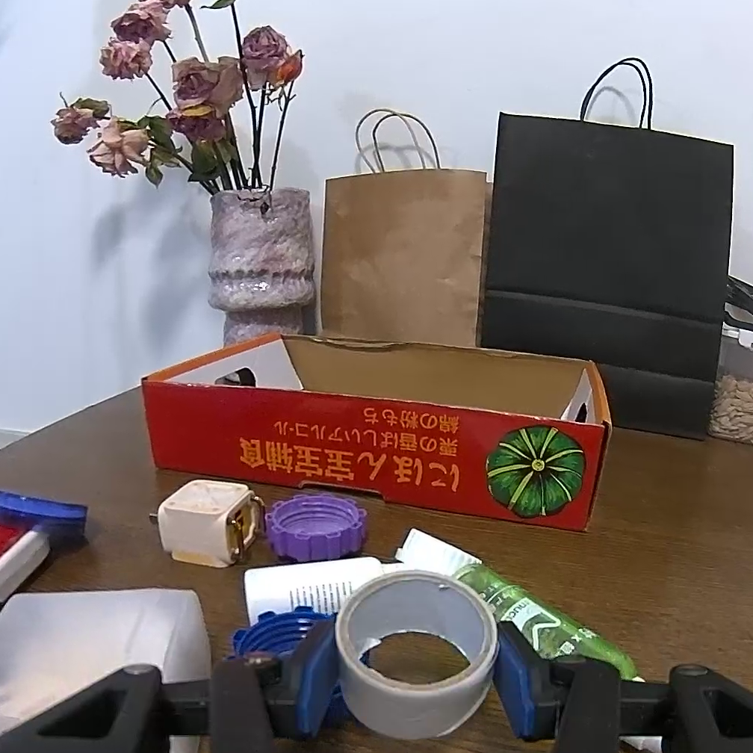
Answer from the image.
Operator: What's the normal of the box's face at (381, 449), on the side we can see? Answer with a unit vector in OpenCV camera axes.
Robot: [-0.31, 0.25, -0.92]
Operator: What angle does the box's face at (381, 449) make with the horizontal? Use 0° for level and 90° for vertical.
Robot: 87°.
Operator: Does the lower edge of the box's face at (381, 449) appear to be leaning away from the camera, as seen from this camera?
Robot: Yes.
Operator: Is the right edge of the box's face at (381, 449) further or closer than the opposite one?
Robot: Closer.
